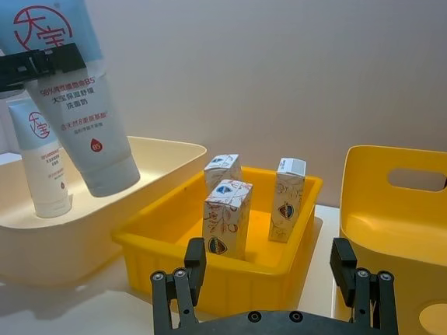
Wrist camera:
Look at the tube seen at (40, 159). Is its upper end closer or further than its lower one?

closer

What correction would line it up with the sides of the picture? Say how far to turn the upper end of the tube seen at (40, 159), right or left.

turn it right by 17 degrees

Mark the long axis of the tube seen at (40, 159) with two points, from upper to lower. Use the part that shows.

(22, 99) and (57, 215)

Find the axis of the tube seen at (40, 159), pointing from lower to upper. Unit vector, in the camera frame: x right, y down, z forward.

(-0.03, -0.94, -0.35)

